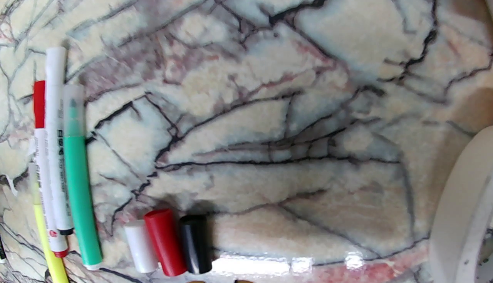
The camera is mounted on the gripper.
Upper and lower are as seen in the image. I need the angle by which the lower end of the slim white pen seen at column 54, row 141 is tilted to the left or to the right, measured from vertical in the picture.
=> Right by 3 degrees
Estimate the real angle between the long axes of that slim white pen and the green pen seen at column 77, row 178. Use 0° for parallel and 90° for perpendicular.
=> 0 degrees
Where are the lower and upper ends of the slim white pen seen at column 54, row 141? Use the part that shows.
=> column 67, row 235 and column 57, row 46
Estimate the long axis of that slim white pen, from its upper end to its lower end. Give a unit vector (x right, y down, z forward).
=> x=0.06, y=1.00, z=0.02
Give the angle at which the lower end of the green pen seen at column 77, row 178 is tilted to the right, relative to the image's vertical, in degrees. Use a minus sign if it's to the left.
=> 6
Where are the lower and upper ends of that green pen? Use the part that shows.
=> column 94, row 270 and column 74, row 84
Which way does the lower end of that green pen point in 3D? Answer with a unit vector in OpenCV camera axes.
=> x=0.06, y=1.00, z=0.01
